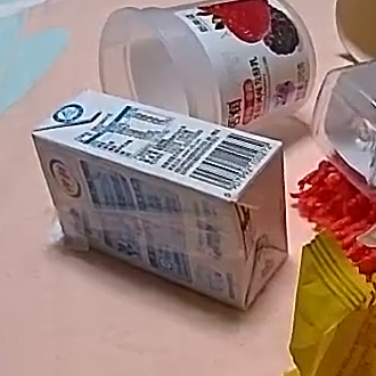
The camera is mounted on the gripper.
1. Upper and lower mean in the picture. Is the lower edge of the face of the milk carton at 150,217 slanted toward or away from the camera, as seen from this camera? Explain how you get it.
Normal (right, down, forward): x=-0.56, y=0.58, z=-0.60
Result: Away.
